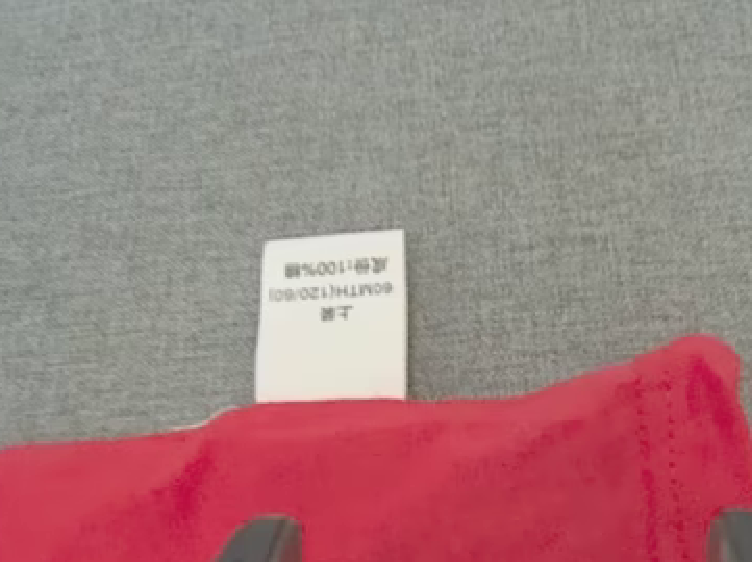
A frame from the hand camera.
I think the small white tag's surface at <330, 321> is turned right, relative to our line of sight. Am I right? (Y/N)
N

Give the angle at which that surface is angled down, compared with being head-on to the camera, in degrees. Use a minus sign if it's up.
-35

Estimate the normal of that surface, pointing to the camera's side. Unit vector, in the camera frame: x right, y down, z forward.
x=-0.21, y=-0.59, z=-0.78

